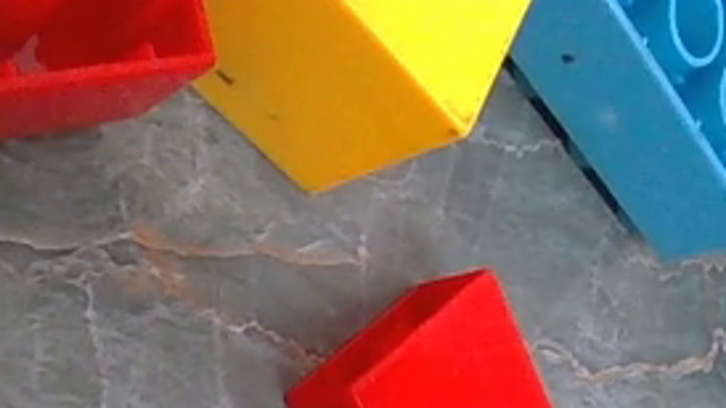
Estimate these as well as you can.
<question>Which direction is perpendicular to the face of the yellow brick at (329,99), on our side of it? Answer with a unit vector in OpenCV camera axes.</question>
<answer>(-0.36, 0.78, -0.51)</answer>
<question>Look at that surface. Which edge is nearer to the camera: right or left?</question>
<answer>right</answer>
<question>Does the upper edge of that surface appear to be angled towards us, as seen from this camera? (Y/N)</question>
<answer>Y</answer>
